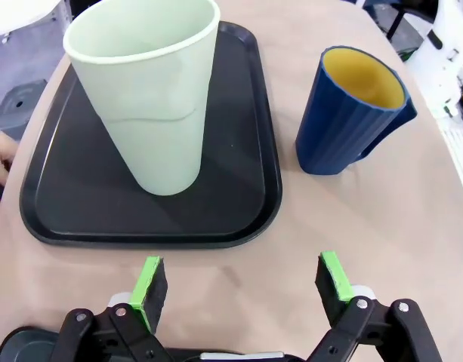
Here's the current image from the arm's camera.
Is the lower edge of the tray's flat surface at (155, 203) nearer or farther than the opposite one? Nearer.
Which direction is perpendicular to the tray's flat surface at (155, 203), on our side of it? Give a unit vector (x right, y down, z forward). x=0.06, y=-0.47, z=-0.88
